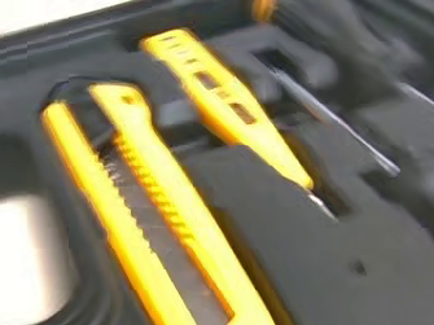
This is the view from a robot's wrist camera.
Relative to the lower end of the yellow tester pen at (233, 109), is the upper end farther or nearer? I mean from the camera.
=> farther
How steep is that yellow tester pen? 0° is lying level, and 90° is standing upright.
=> 1°
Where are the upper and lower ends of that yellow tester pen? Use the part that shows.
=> (155, 25) and (309, 191)
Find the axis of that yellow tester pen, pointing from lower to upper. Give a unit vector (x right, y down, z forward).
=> [-0.44, -0.55, 0.71]
